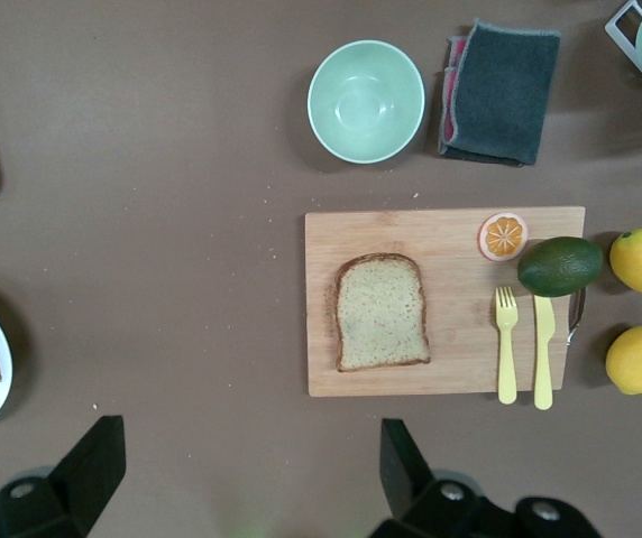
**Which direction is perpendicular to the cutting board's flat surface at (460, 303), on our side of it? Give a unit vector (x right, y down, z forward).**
(0.05, 0.24, -0.97)

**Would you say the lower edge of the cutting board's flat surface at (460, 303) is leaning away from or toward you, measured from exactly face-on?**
Away.

